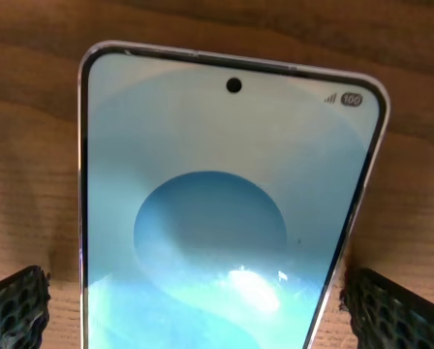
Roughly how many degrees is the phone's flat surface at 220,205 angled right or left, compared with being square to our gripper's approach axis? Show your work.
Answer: Normal (right, down, forward): [0.04, 0.32, -0.95]
Fingers: [-0.06, -0.44, 0.90]
Result: left by 1 degree
